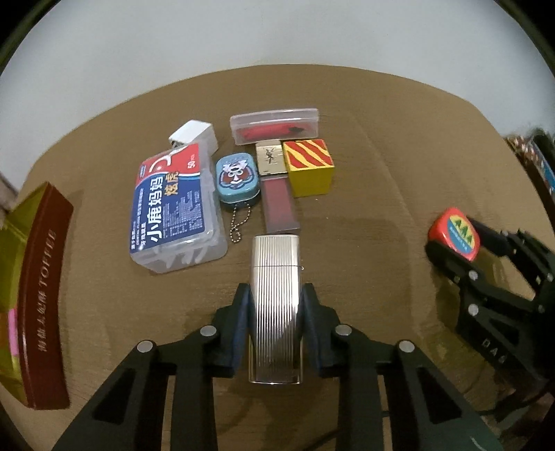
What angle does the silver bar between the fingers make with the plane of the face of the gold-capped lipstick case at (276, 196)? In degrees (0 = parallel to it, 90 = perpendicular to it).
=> 1°.
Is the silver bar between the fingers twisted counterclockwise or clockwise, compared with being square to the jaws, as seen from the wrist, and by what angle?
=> Clockwise by 3°.
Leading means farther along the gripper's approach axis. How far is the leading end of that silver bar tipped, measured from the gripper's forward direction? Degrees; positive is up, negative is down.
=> 49
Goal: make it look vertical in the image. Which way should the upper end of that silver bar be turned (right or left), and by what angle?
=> Turn it left by 2°.
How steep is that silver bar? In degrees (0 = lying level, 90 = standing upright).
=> 0°.
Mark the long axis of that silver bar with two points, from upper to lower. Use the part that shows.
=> (277, 234) and (271, 383)
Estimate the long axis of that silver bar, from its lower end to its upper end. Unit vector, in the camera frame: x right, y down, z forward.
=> x=0.03, y=-0.88, z=0.47
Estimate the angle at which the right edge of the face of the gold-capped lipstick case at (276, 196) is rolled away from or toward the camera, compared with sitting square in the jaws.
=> Toward by 3°.
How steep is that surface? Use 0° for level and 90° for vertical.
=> 2°.
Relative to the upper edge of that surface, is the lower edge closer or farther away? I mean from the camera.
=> Closer.
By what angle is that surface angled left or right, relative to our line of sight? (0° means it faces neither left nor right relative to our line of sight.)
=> Left by 2°.
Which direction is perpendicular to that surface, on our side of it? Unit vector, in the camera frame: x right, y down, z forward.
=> x=-0.03, y=-0.45, z=-0.89
